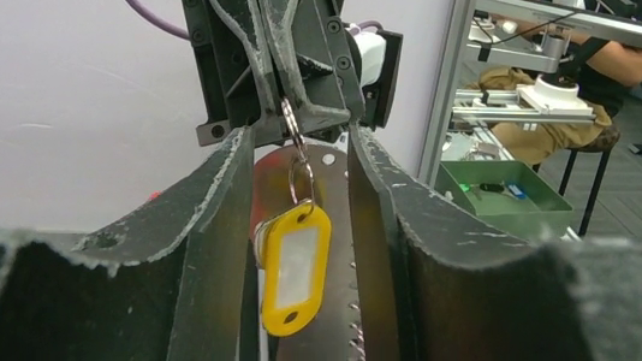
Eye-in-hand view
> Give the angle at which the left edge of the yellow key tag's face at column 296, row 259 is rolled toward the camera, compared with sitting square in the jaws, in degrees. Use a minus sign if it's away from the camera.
15
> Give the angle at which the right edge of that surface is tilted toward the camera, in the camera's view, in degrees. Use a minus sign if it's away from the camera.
-17
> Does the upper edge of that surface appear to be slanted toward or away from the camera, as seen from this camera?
toward the camera
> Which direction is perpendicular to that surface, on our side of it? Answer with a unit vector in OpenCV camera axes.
x=0.29, y=0.43, z=-0.86
